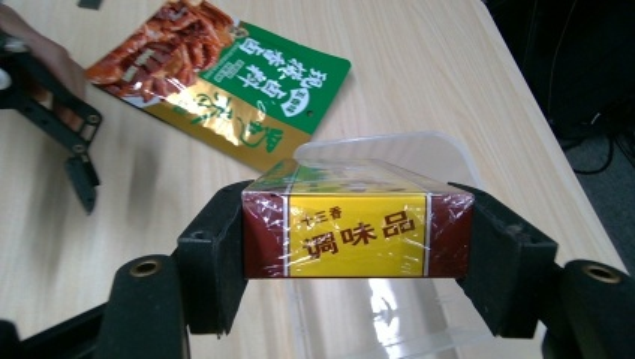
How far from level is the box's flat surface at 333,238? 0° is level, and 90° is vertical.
34°
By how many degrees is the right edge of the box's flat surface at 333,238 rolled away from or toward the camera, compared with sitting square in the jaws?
Away by 1°
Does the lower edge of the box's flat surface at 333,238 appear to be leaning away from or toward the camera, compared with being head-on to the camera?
Away
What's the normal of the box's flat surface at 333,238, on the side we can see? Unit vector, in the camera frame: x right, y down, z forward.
x=0.02, y=0.15, z=-0.99
